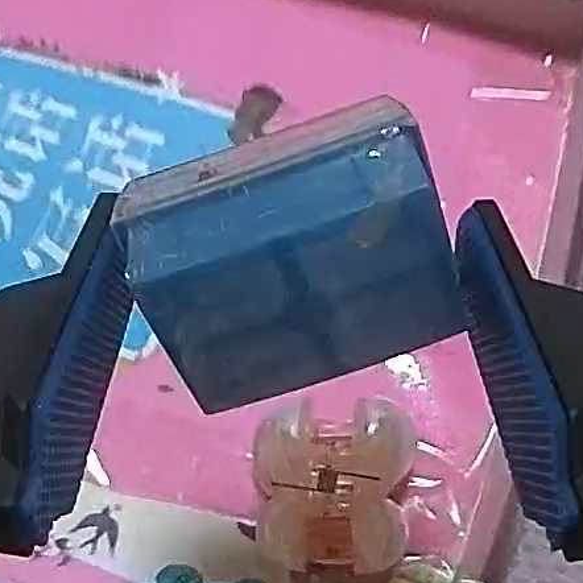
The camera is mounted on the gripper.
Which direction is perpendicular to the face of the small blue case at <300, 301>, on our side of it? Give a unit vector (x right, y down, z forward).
x=0.11, y=0.56, z=-0.82
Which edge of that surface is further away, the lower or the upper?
The lower edge
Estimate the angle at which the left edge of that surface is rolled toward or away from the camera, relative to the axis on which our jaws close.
7° toward the camera
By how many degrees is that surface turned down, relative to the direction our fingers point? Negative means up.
0
